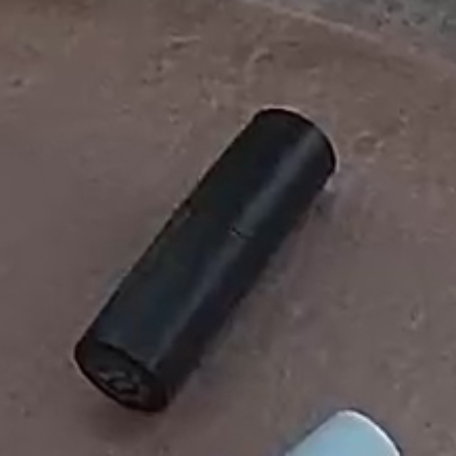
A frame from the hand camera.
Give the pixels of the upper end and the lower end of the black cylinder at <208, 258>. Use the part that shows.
<312, 120> and <109, 400>
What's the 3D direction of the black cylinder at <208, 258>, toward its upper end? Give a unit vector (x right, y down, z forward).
x=0.50, y=-0.70, z=0.51
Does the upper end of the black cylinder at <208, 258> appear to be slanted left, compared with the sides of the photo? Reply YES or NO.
NO
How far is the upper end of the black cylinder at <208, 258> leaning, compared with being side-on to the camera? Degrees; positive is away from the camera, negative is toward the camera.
30
